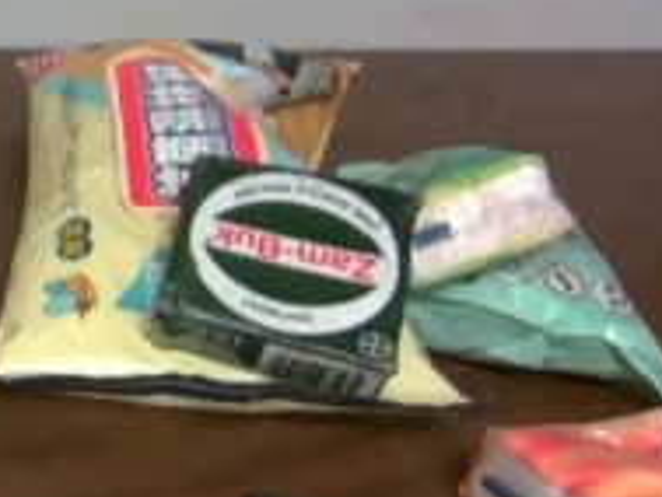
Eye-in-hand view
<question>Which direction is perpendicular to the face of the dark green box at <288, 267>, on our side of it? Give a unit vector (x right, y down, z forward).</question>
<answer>[0.23, -0.49, -0.84]</answer>
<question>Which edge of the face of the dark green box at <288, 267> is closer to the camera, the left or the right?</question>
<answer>Left</answer>
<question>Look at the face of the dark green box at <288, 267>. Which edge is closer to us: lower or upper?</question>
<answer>Lower</answer>
